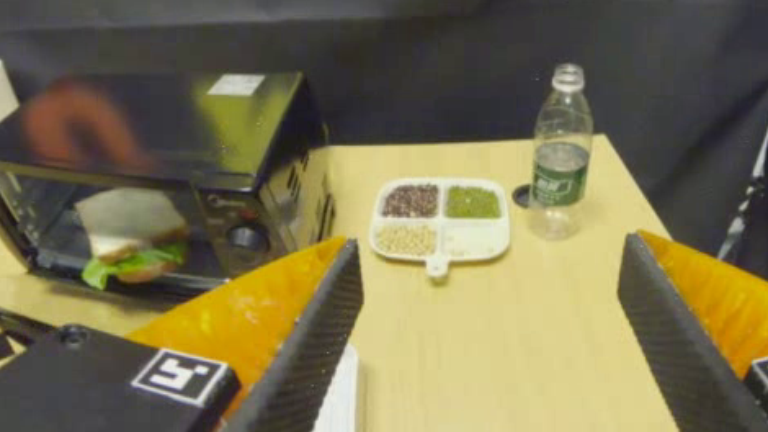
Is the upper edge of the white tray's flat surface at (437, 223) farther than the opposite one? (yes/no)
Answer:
yes
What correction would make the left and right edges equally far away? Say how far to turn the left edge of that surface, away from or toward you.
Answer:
0°
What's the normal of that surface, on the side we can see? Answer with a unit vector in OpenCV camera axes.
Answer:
(-0.05, -0.72, -0.69)
